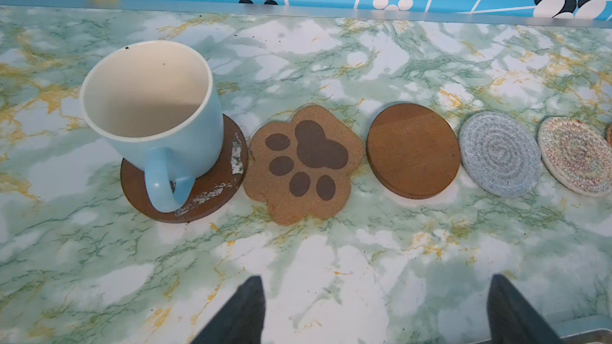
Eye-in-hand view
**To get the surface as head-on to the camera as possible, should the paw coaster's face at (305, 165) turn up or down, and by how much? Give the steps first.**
Normal (right, down, forward): x=0.00, y=-0.37, z=-0.93
Result: Turn it down by 23 degrees

